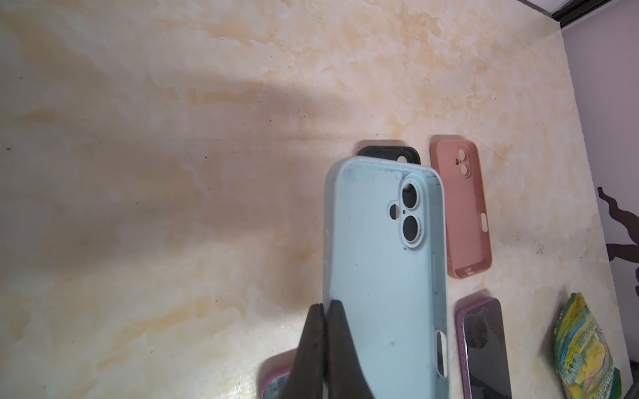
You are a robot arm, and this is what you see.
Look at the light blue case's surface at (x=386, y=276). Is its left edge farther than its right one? no
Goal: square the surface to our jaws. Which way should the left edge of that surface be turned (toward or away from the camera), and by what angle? turn it 27 degrees away from the camera
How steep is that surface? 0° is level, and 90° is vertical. 3 degrees
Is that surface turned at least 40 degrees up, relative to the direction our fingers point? no
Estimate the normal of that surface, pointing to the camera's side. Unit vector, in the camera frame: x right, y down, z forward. x=0.45, y=-0.05, z=-0.89
